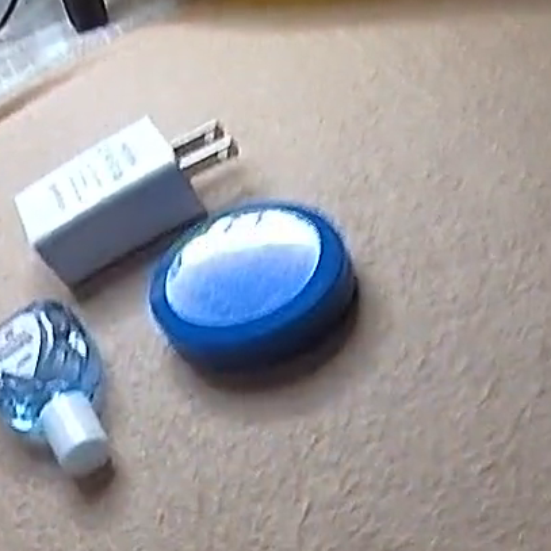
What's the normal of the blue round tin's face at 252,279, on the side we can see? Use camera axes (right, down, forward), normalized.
x=-0.30, y=-0.65, z=-0.70

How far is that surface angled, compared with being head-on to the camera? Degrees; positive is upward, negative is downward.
43

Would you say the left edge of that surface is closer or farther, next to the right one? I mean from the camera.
farther

